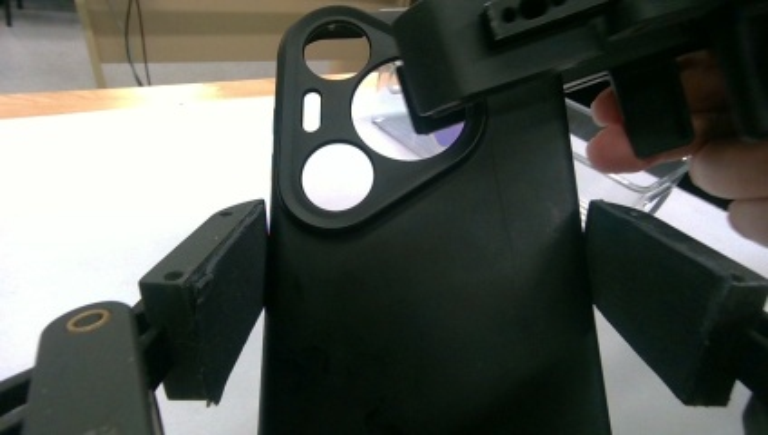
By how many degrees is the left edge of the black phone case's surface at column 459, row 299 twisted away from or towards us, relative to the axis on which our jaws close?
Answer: 0°
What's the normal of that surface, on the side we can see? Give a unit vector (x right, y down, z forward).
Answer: (0.01, -0.20, -0.98)
